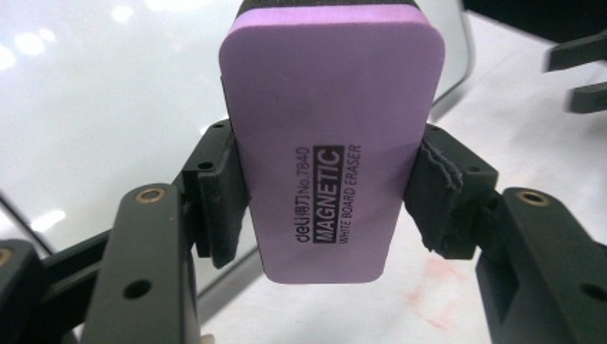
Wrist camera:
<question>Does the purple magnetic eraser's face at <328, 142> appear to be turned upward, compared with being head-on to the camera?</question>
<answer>no</answer>
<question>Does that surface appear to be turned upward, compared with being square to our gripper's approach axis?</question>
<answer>no</answer>
